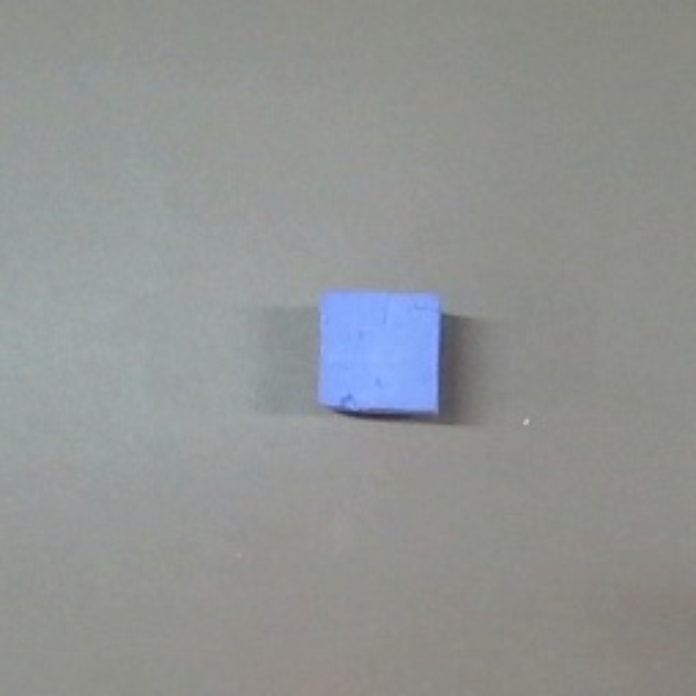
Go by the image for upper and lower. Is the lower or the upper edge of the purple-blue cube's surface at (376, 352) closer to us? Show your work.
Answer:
Normal (right, down, forward): [-0.09, -0.14, -0.99]
Result: the lower edge
